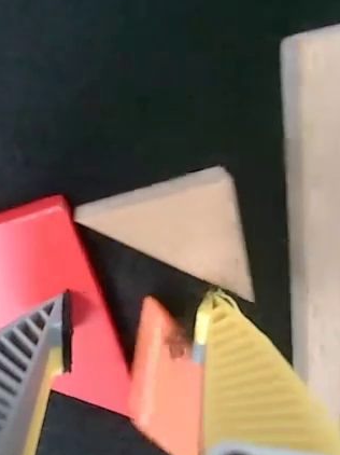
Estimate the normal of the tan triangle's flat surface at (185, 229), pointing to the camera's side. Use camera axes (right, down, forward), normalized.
(0.17, 0.51, -0.85)
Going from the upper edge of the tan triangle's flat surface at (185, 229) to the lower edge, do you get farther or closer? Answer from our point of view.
Farther
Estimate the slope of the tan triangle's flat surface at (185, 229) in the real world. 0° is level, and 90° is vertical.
6°
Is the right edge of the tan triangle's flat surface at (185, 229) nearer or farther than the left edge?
Farther
